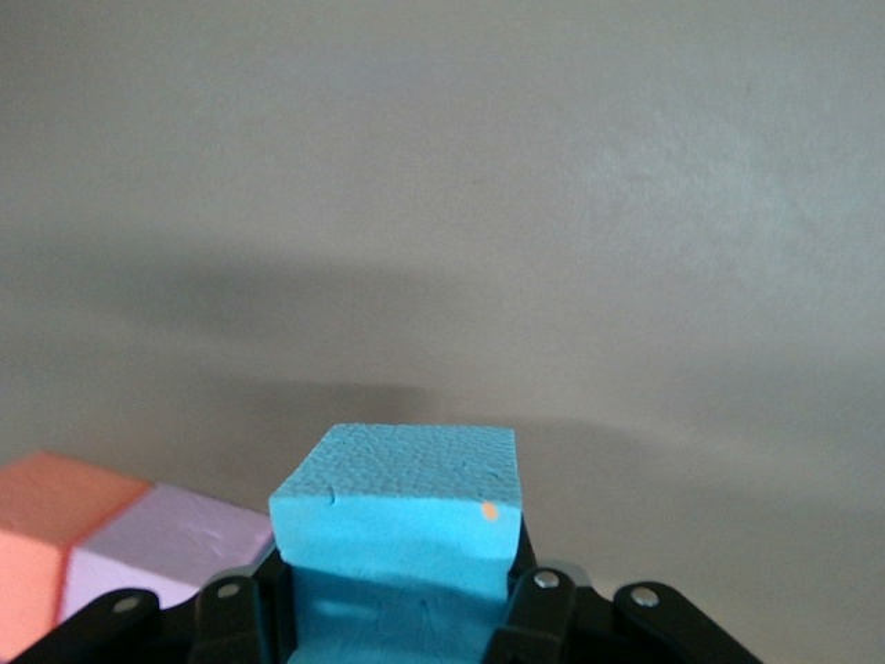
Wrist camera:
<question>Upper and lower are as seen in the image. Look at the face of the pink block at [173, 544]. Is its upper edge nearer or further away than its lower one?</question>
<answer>further away</answer>
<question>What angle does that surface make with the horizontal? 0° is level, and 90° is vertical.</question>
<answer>89 deg</answer>
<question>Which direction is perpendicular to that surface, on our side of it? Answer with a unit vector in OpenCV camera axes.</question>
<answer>x=0.25, y=-0.95, z=-0.21</answer>
